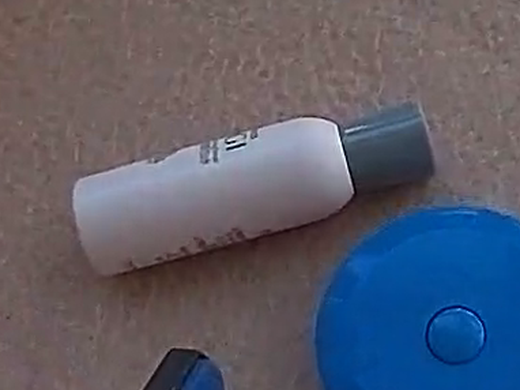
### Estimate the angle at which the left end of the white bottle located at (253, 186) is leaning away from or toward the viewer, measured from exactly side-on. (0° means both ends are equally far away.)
5° away

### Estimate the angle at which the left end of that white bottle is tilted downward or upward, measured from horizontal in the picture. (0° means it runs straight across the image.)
16° down

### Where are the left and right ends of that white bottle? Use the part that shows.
(80, 237) and (428, 135)

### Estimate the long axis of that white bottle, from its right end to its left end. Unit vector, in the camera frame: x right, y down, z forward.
x=-0.96, y=0.28, z=0.08

